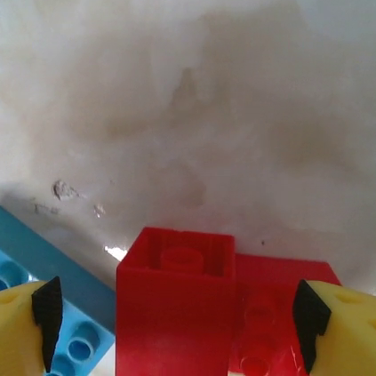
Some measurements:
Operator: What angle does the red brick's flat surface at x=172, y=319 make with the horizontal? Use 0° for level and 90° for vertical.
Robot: 1 degree
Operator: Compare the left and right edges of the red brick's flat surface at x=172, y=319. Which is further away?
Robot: The left edge
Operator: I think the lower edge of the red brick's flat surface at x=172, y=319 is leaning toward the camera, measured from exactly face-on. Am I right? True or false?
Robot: False
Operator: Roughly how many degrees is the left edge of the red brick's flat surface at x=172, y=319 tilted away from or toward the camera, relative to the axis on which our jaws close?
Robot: 9 degrees away from the camera
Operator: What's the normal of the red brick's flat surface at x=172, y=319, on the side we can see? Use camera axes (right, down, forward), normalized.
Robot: [-0.11, 0.22, -0.97]
